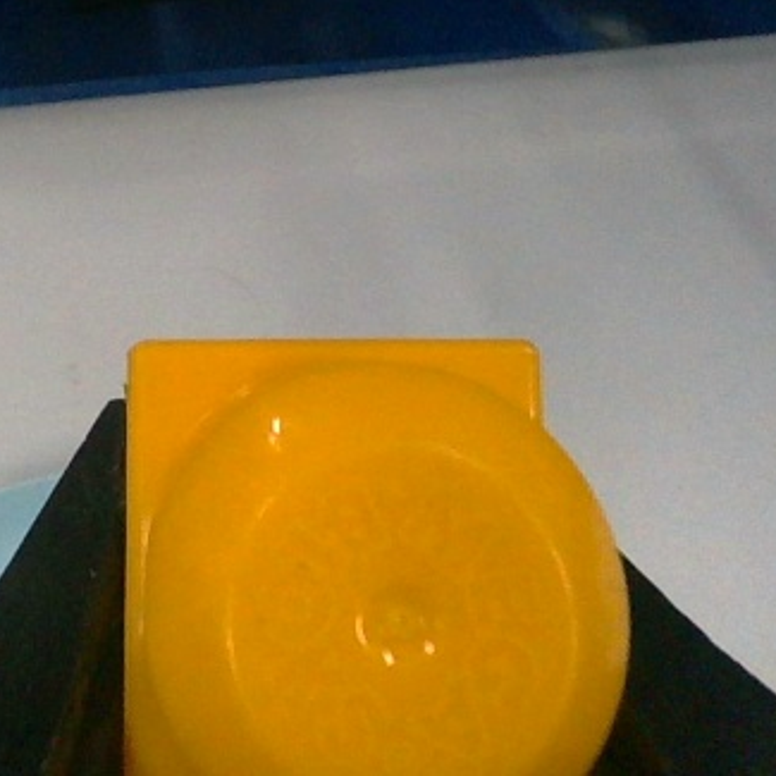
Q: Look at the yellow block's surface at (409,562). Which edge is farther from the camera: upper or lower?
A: upper
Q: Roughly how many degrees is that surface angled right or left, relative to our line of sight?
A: 11 degrees right
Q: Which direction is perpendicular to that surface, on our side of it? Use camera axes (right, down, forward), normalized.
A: [0.17, -0.32, -0.93]
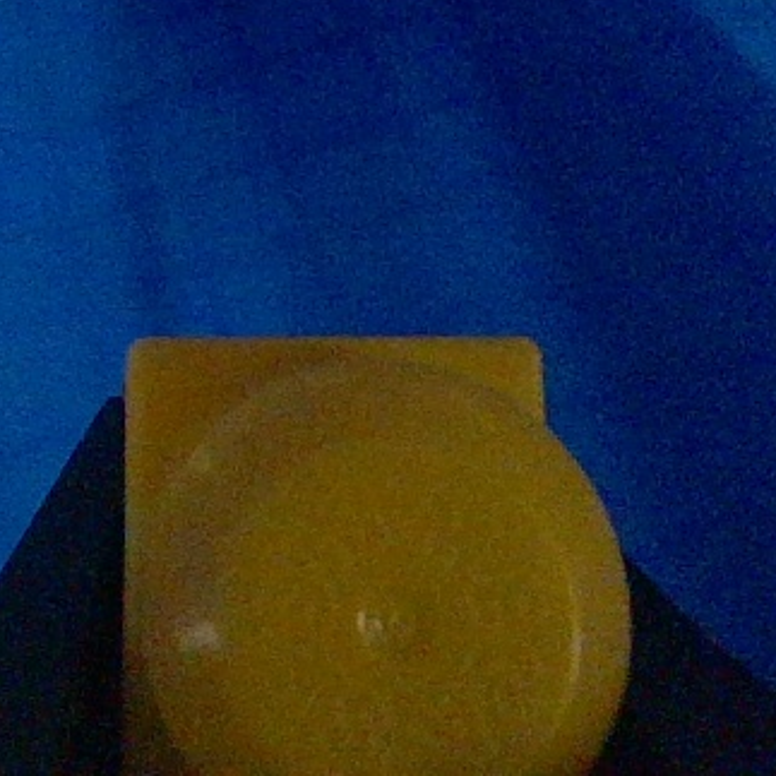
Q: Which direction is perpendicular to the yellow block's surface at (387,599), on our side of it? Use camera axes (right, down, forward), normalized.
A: [0.12, -0.20, -0.97]
